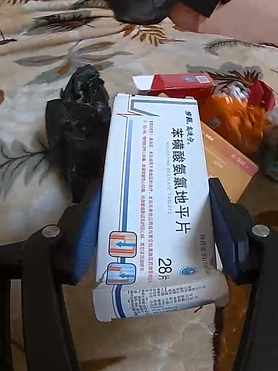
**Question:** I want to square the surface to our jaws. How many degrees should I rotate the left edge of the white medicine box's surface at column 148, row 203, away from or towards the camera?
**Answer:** Turn it 5° away from the camera

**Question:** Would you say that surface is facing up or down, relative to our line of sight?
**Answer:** Up

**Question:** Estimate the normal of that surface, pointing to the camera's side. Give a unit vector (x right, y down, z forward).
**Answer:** x=0.03, y=-0.40, z=-0.92

